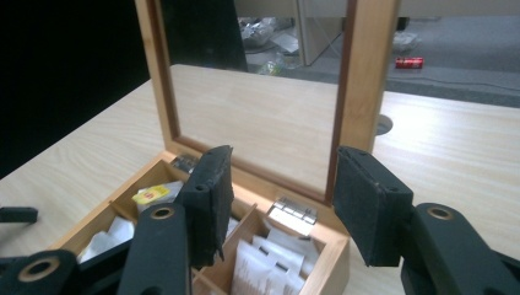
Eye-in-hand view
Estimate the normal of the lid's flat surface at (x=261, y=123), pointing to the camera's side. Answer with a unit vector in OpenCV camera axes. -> (-0.63, 0.33, -0.71)
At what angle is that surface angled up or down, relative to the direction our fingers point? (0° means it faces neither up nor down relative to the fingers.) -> 8 degrees down.
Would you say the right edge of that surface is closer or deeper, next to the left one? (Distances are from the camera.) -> Closer.
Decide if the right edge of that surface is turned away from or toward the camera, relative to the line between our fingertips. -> Toward.
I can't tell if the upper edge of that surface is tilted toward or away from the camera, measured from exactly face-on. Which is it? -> Toward.
